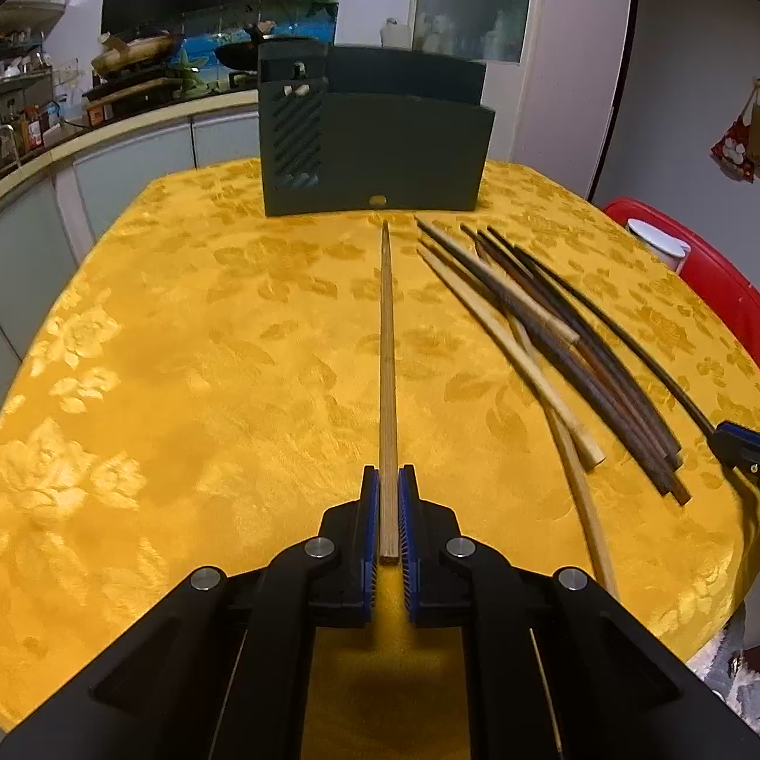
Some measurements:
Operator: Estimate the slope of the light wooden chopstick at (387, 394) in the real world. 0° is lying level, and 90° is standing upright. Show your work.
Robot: Ends: upper (385, 222); lower (389, 565)
Axis, lower to upper (right, down, forward): [0.01, -0.72, 0.69]
Up: [0.07, -0.66, -0.74]
Result: 2 deg
